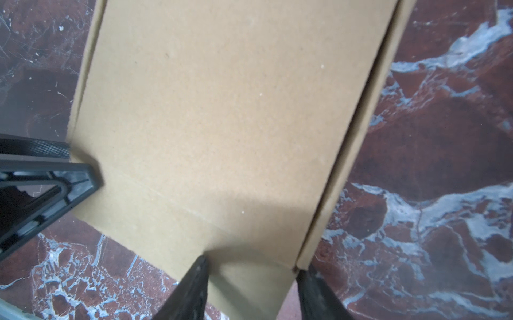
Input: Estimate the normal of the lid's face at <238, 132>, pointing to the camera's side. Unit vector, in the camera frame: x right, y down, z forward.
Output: (-0.25, 0.06, -0.97)
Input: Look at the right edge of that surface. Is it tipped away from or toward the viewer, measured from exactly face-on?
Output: toward the viewer
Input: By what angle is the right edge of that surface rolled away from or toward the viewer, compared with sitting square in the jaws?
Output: 17° toward the viewer
